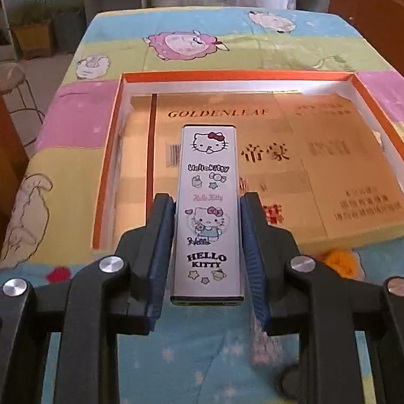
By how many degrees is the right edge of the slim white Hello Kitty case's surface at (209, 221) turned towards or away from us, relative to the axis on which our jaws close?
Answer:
Towards by 1°.
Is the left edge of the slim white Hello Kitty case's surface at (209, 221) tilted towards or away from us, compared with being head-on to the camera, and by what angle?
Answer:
0°.
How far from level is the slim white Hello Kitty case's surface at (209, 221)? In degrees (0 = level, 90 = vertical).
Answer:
9°.
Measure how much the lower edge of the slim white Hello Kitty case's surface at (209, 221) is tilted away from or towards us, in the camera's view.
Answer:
Towards by 23°.
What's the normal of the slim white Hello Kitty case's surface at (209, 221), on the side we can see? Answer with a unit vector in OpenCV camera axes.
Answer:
(-0.02, -0.45, -0.89)
